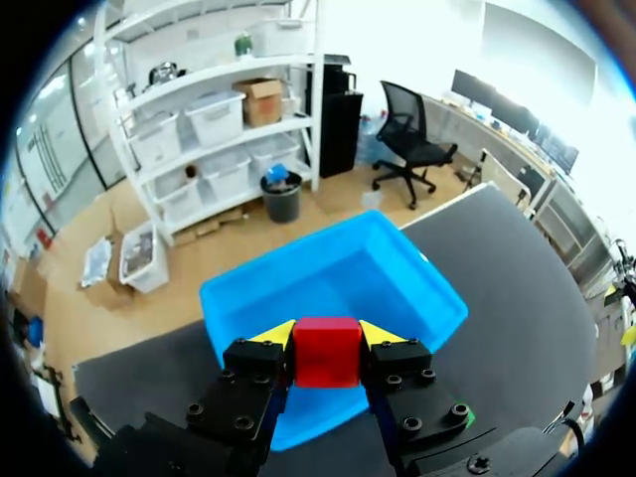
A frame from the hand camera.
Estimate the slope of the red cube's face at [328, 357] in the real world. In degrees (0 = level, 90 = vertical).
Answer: 32 degrees
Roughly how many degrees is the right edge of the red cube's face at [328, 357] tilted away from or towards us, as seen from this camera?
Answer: towards by 1 degree
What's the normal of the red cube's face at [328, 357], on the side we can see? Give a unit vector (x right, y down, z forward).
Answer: x=-0.07, y=-0.13, z=-0.99
